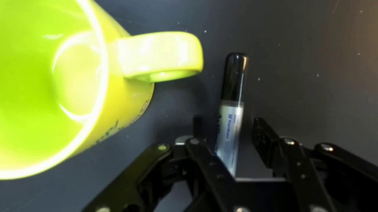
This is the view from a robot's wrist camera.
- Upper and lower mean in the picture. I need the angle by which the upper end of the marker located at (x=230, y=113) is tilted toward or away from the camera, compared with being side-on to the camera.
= toward by 3 degrees
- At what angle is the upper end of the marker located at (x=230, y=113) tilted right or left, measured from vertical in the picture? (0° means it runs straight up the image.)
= right by 5 degrees
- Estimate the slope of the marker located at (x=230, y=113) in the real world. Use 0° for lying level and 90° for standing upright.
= 3 degrees
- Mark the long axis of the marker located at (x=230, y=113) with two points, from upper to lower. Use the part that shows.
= (x=236, y=52) and (x=225, y=175)
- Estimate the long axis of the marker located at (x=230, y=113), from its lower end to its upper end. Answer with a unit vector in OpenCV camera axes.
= [0.09, -1.00, -0.02]
